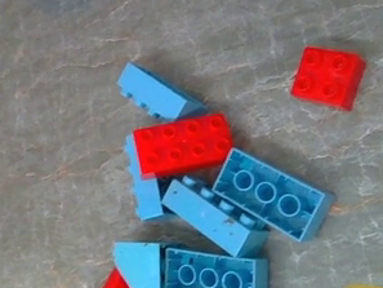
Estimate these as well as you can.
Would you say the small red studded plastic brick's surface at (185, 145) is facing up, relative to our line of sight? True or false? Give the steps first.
Normal (right, down, forward): x=0.00, y=-0.22, z=-0.98
Result: true
